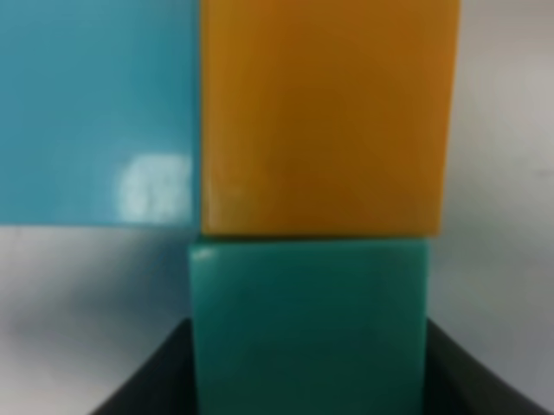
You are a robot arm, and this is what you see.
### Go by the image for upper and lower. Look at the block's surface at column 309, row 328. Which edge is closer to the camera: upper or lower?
upper

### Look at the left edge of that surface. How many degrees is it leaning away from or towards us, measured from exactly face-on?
7° towards

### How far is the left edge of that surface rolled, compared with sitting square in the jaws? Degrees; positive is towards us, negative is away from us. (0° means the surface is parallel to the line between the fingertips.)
1

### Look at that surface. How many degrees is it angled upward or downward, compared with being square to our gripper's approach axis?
11° up

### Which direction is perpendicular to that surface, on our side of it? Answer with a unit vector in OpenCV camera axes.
[0.05, 0.20, -0.98]

